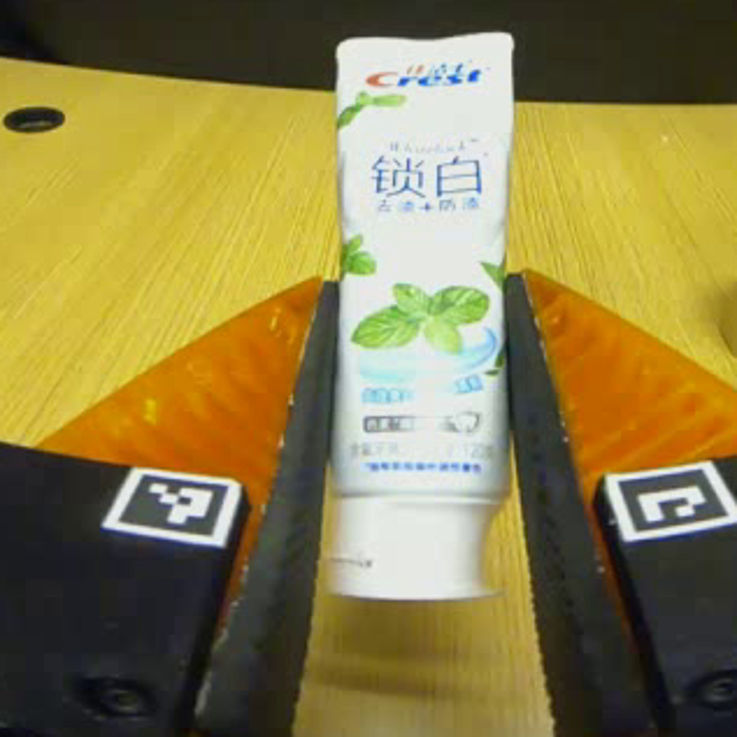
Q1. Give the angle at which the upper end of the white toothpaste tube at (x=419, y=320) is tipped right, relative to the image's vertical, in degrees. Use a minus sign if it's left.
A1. 1

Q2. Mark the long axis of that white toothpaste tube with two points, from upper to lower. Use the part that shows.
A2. (x=425, y=32) and (x=412, y=599)

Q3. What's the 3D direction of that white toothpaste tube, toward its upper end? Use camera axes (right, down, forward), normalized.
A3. (0.04, -1.00, -0.05)

